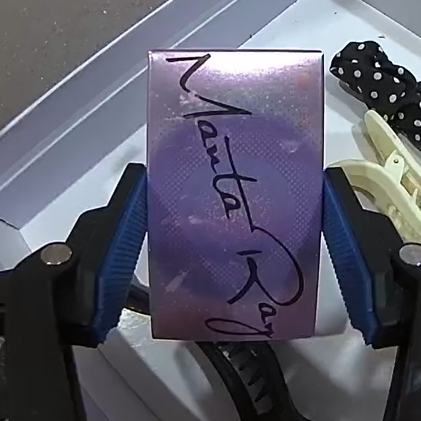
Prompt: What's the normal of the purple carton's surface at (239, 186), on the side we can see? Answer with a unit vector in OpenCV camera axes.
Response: [-0.04, 0.18, -0.98]

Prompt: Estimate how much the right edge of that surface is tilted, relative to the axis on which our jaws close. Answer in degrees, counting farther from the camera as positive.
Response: 0

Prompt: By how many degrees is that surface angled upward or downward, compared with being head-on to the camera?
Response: 7 degrees down

